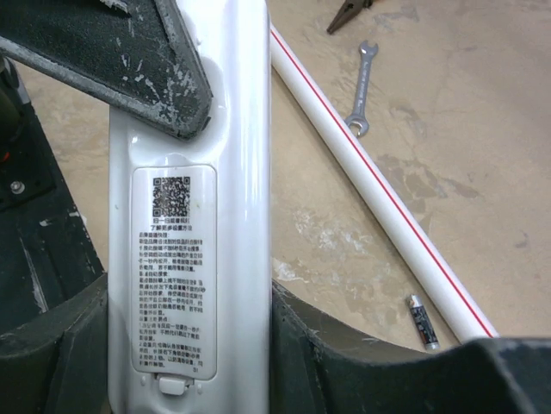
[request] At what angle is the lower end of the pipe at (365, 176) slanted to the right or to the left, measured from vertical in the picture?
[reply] right by 35°
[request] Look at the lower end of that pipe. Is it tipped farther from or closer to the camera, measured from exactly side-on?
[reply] closer
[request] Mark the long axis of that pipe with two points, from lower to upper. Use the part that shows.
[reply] (481, 342) and (263, 32)
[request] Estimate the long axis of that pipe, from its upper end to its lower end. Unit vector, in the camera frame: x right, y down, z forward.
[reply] x=0.45, y=0.82, z=-0.35
